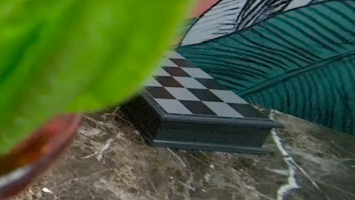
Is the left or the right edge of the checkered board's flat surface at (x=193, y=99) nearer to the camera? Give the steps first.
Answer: Normal (right, down, forward): x=0.33, y=-0.84, z=-0.43
Result: left
